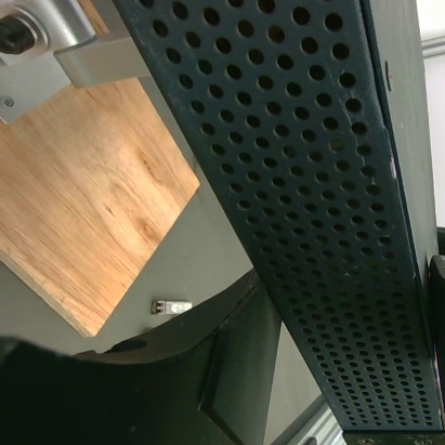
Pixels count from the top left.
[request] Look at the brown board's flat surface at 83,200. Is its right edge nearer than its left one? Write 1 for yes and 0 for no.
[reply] 0
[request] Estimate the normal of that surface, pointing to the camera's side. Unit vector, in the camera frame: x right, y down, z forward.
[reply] (0.83, -0.11, -0.55)
